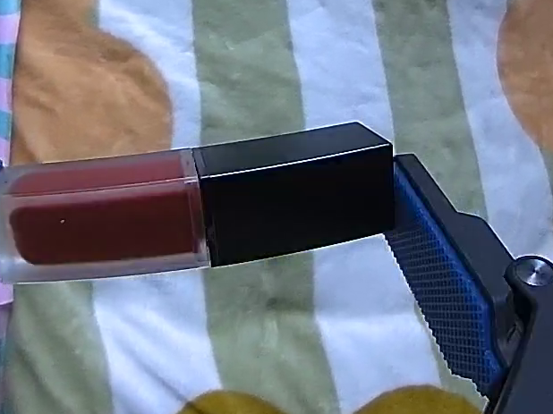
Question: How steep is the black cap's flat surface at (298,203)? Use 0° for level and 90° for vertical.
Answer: 22 deg.

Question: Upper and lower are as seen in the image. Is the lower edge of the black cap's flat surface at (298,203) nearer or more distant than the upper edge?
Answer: More distant.

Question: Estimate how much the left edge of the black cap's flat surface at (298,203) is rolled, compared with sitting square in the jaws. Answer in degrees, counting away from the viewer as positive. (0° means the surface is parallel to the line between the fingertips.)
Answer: -5

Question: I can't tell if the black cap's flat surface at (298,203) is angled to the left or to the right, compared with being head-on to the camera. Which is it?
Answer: To the right.

